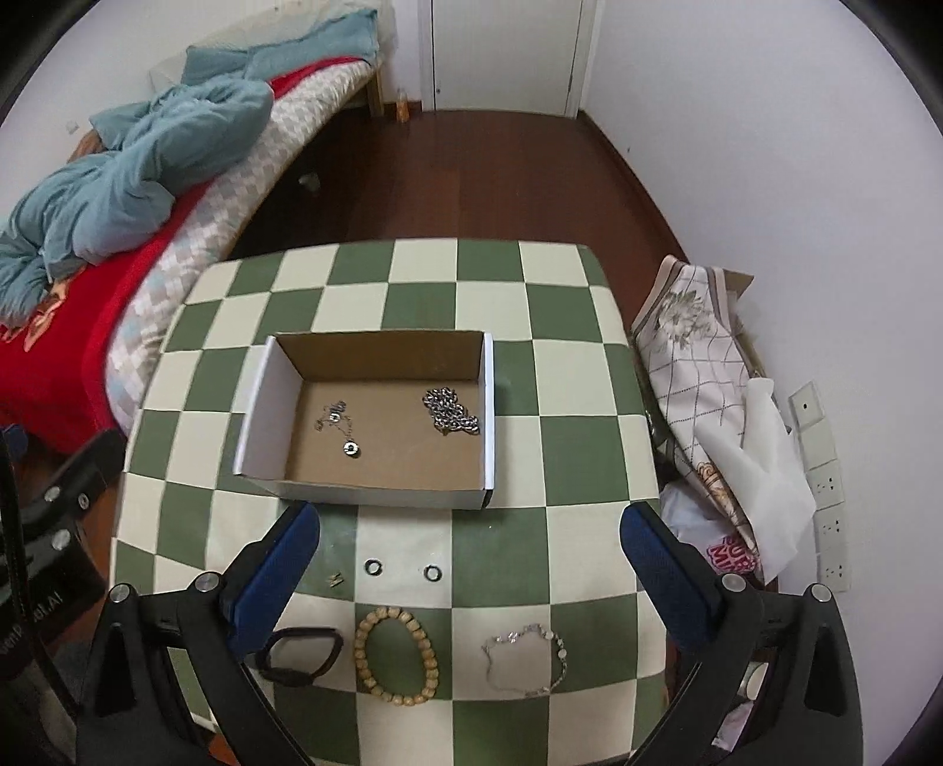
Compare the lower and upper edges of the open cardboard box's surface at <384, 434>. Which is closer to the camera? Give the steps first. Normal (right, down, forward): x=0.03, y=-0.47, z=-0.88
Result: lower
